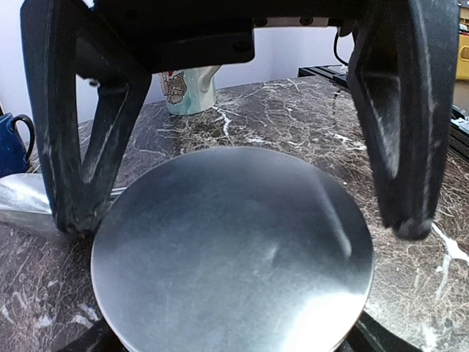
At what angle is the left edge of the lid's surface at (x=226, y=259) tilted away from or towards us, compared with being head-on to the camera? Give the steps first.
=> Normal (right, down, forward): (-0.04, -0.69, -0.72)
Result: 4 degrees away from us.
